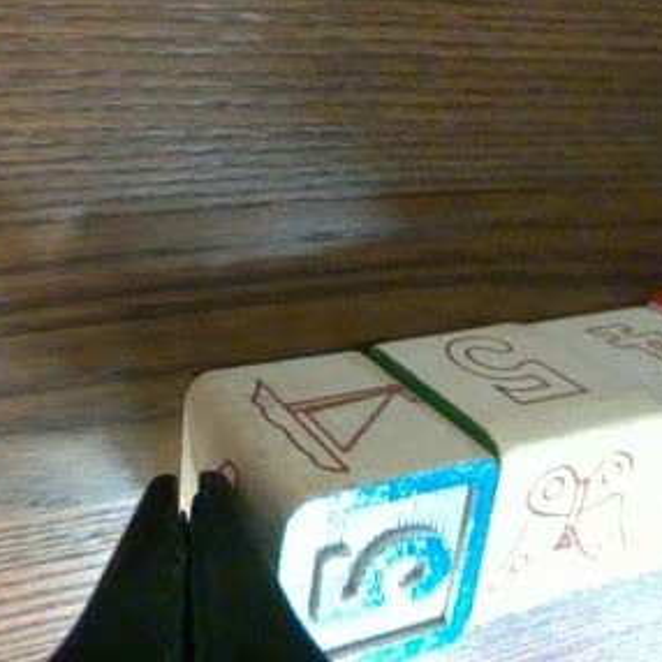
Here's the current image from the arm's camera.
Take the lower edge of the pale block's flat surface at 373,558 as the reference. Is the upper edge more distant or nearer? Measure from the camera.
nearer

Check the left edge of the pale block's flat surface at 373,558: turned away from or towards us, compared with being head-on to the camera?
towards

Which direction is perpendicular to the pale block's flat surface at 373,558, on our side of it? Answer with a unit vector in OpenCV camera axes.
(0.49, 0.35, -0.80)

